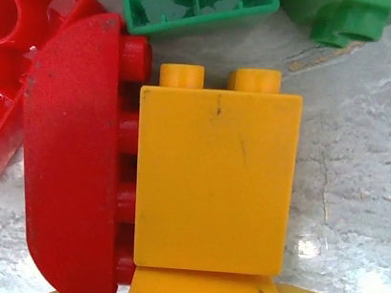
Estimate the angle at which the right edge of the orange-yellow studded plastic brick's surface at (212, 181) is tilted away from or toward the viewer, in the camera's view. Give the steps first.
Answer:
Normal (right, down, forward): [0.01, 0.13, -0.99]
Result: away by 3 deg
